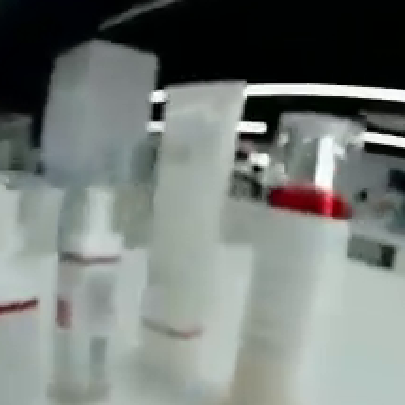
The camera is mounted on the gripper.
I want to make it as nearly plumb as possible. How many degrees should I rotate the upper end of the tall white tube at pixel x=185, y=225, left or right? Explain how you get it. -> Ends: upper x=204, y=77; lower x=167, y=375
Axis, lower to upper (right, down, forward): [0.13, -0.99, -0.07]
Up: [0.16, -0.98, -0.07]
Result: Turn it 2° right
